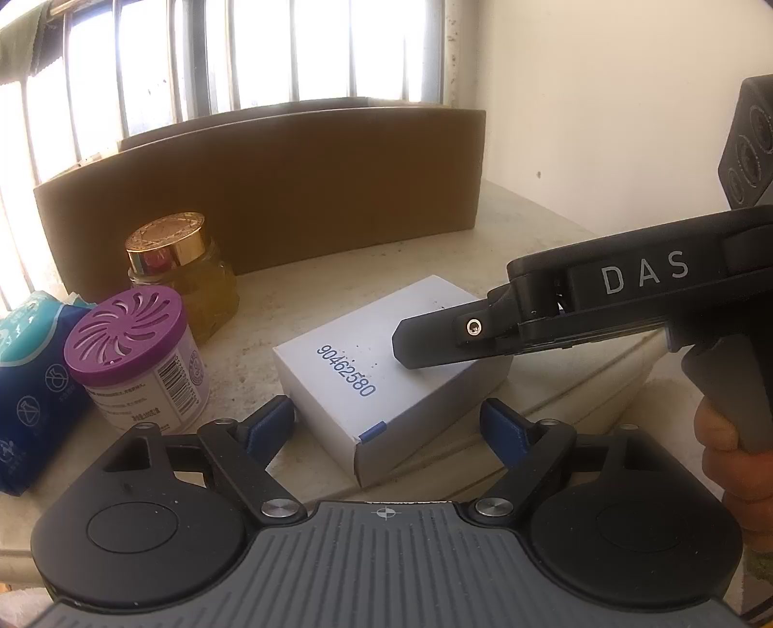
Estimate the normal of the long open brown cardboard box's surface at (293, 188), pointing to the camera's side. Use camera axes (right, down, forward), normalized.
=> x=0.42, y=0.55, z=-0.72
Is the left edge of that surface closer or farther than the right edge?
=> closer
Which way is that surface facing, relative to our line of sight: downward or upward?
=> down
